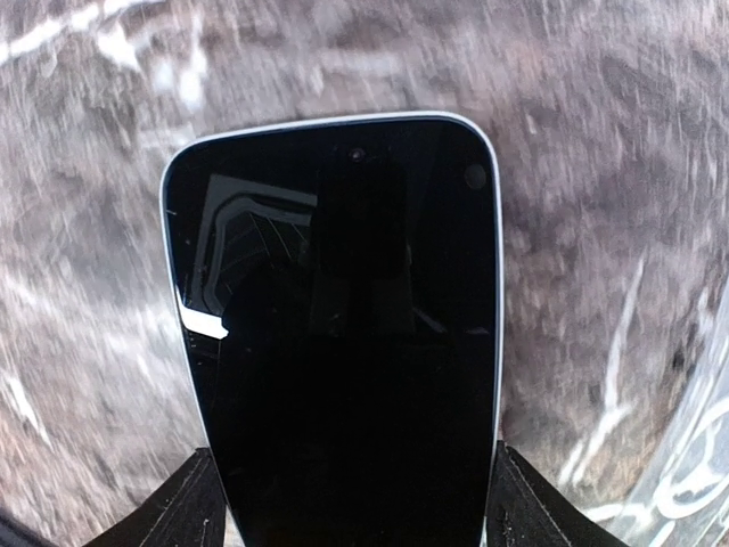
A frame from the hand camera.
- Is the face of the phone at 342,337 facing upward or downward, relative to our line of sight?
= downward
